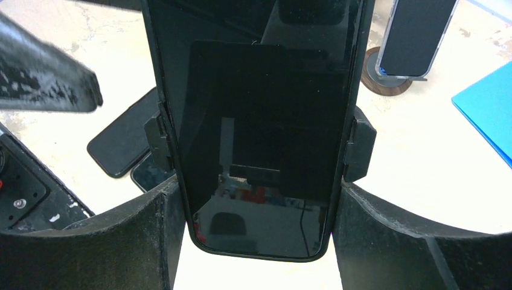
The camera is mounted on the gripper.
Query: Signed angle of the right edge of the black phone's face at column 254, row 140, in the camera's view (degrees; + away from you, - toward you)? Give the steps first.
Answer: Normal (right, down, forward): x=-0.11, y=0.49, z=-0.87
Result: -8
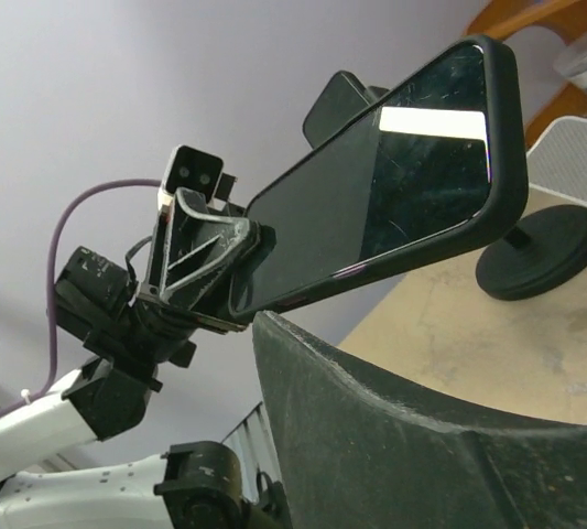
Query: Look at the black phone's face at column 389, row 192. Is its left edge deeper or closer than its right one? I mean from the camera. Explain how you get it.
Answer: Normal (right, down, forward): x=-0.81, y=-0.30, z=-0.50
Result: Deeper.
